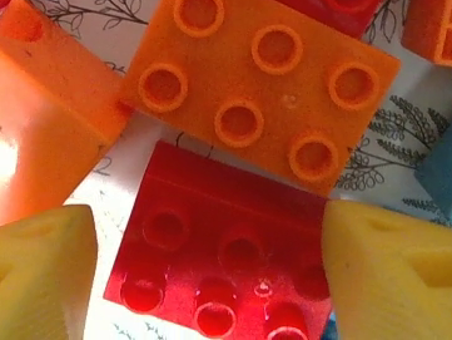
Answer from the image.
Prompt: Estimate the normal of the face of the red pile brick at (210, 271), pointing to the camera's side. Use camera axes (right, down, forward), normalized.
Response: x=-0.01, y=0.37, z=-0.93

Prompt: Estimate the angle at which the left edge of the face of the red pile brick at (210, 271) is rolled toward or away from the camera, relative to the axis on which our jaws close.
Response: 3 degrees away from the camera

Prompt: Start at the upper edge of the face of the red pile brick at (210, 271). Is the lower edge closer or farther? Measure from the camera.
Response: farther

